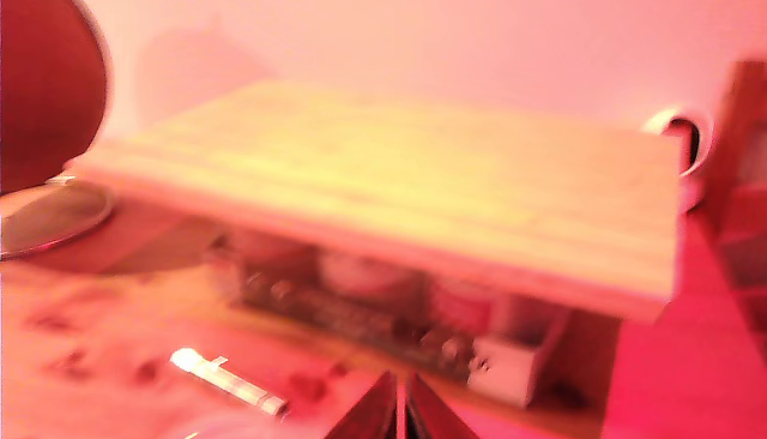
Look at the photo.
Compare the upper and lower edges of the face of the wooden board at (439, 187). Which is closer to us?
Lower
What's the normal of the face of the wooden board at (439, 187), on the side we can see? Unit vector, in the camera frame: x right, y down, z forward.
(-0.01, -0.88, -0.48)
